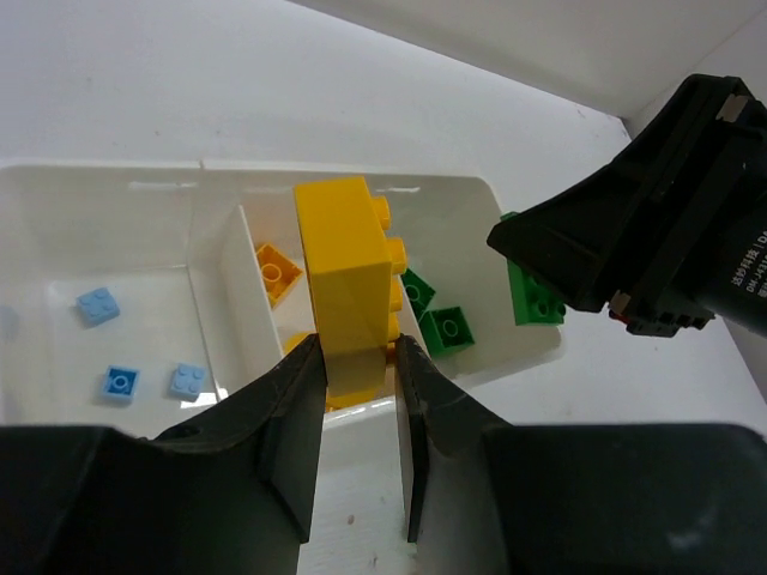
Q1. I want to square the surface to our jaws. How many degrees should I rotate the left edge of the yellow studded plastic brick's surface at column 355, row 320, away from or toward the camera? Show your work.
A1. Normal (right, down, forward): (0.17, 0.80, -0.58)
Line between the fingertips: (1.00, -0.01, -0.01)
Result: Turn it 10 degrees away from the camera

